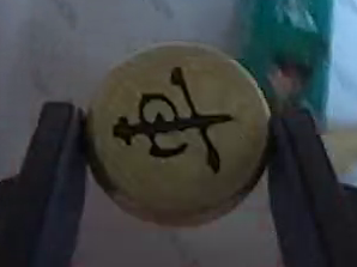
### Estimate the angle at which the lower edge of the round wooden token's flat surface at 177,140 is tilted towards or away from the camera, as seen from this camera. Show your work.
Normal (right, down, forward): (0.03, -0.10, -0.99)
Result: 5 degrees towards

